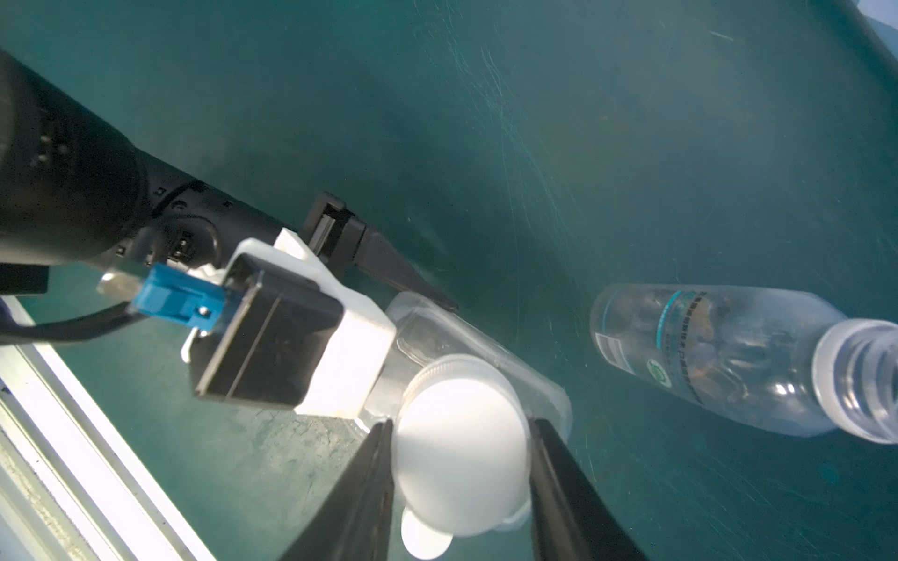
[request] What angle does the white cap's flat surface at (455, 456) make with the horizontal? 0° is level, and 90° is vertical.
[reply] 7°.
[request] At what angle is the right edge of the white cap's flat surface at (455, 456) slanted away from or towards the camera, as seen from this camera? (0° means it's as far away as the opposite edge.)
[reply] 1° away.
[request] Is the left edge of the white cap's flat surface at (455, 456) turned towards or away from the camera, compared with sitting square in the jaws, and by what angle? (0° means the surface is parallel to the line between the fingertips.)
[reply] 0°.
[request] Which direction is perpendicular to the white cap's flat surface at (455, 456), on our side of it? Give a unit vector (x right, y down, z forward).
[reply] [0.00, 0.07, -1.00]
